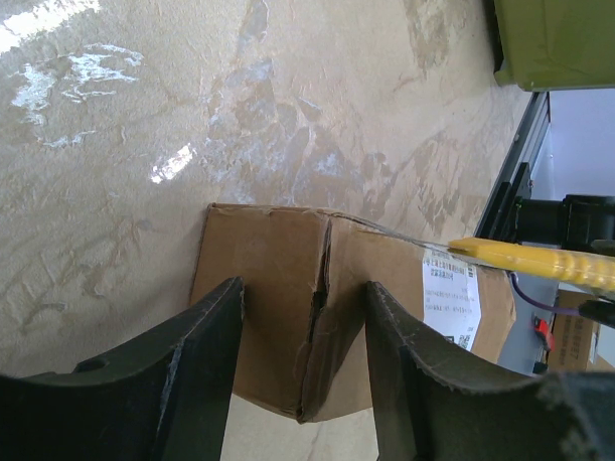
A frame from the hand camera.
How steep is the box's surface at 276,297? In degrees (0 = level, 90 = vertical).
89°.
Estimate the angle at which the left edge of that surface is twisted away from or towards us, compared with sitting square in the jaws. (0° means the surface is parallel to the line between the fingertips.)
37° away.
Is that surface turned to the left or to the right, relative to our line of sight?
Left.
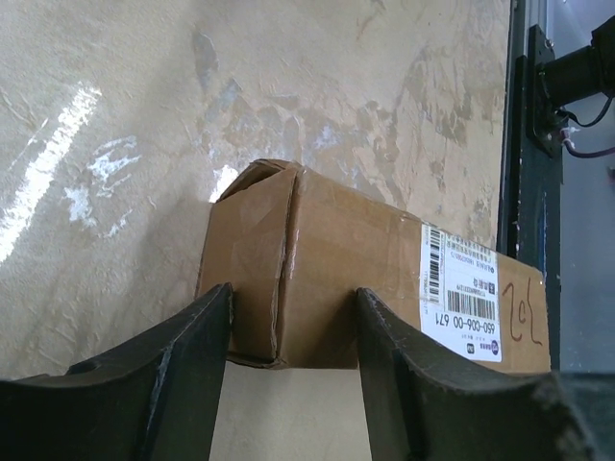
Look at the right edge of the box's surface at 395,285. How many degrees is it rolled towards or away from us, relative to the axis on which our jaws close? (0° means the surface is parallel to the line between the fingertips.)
37° away.
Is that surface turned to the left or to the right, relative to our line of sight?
Right.
